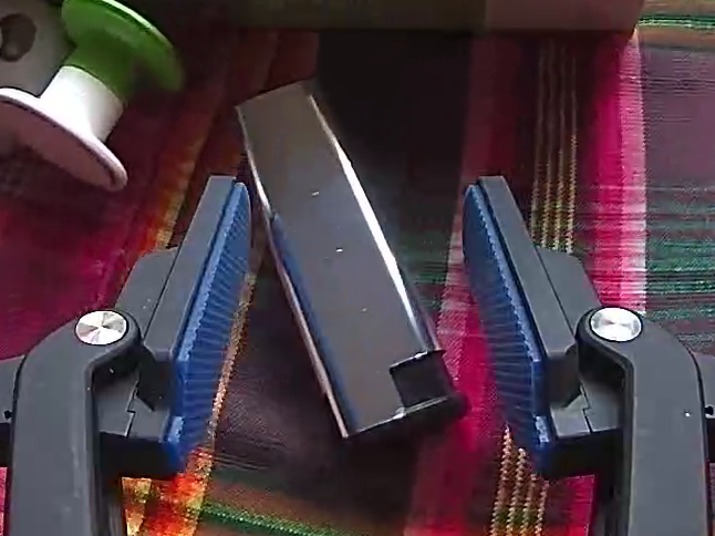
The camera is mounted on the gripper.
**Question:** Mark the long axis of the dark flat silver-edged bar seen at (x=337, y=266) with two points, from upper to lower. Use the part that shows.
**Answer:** (x=273, y=91) and (x=405, y=437)

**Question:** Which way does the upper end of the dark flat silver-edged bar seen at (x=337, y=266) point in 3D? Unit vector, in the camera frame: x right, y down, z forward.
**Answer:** [-0.34, -0.87, 0.37]

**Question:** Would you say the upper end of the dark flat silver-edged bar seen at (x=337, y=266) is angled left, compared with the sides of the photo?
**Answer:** Yes

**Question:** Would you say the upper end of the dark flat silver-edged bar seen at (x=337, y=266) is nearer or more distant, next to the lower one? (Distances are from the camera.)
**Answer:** More distant

